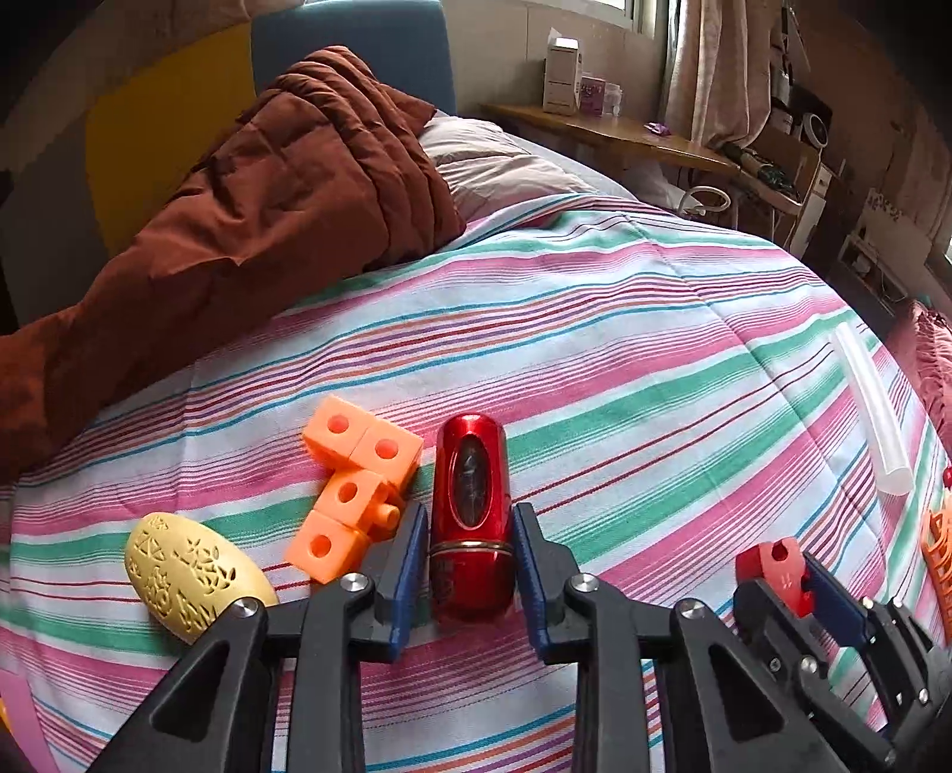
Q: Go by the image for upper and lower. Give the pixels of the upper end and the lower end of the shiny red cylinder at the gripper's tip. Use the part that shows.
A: (472,414) and (472,621)
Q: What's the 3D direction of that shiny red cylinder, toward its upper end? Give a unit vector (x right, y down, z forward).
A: (-0.01, -0.79, 0.61)
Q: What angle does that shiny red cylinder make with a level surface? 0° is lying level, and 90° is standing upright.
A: 0 degrees.
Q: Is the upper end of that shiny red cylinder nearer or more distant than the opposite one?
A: More distant.
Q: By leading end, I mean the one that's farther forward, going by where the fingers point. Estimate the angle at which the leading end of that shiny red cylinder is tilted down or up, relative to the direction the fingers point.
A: 41 degrees up.
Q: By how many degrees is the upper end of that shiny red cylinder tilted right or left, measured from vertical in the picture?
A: 0 degrees.
